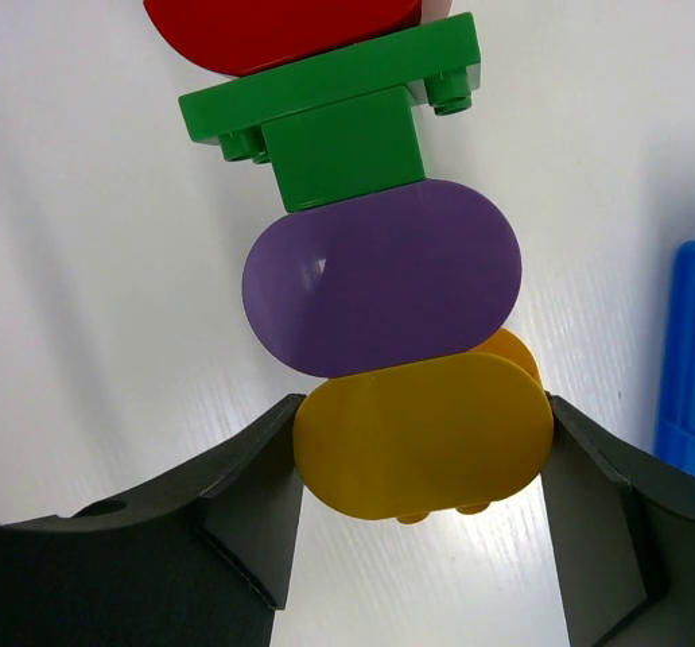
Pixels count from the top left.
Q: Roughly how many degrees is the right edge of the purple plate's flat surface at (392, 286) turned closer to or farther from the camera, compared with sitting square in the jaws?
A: 4° closer
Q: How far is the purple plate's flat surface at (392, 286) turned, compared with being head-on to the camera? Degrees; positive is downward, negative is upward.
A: 10
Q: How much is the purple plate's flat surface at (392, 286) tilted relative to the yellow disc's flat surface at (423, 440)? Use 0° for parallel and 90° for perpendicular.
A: 1°
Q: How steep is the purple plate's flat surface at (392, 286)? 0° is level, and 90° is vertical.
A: 10°
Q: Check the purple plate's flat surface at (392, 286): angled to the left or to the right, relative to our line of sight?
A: Left
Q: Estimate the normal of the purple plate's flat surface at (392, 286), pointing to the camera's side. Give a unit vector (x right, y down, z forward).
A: x=-0.22, y=0.24, z=-0.95
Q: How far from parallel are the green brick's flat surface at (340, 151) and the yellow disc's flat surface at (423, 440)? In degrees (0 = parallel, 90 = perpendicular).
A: 1°
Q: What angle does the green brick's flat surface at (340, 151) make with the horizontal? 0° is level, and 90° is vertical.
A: 10°
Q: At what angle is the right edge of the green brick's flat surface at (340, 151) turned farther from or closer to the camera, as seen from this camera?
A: 14° closer
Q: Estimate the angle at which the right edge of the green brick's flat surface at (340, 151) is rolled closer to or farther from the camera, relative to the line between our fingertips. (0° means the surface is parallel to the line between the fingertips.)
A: 5° closer
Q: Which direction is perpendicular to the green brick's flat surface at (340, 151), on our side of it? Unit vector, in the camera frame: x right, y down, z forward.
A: x=-0.23, y=0.23, z=-0.94
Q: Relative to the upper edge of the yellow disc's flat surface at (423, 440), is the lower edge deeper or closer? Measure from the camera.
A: Deeper
